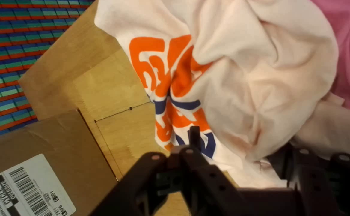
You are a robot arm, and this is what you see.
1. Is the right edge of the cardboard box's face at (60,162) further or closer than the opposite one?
Further.
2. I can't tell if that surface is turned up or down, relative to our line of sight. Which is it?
Up.
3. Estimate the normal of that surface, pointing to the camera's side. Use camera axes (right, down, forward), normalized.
[0.69, -0.36, -0.63]
